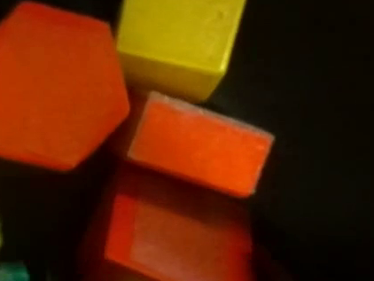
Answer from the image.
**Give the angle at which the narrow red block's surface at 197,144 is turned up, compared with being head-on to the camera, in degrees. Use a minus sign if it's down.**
-4

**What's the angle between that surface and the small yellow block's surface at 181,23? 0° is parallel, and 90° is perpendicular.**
5 degrees

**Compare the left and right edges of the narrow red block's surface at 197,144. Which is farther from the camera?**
right

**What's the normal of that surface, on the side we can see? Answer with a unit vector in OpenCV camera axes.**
x=0.21, y=0.06, z=-0.98

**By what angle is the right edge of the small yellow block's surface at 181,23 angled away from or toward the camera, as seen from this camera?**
away by 7 degrees

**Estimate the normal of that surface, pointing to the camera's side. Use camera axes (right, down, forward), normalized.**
x=0.13, y=0.09, z=-0.99

